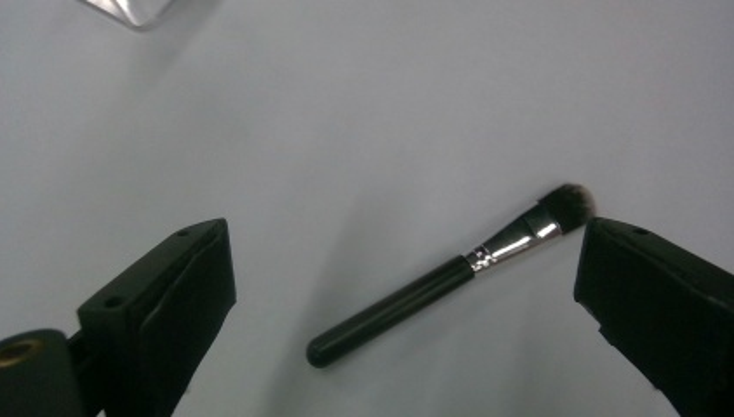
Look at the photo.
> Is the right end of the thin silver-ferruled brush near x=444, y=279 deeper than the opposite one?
yes
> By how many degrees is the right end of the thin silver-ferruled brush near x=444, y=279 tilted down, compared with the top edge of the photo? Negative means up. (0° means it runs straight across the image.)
-30
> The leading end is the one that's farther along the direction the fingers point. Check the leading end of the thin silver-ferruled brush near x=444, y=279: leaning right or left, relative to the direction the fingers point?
right
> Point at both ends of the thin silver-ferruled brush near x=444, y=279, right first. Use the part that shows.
x=590, y=194 and x=308, y=359
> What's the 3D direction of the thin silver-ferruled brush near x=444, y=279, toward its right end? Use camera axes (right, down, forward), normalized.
[0.87, -0.45, 0.20]
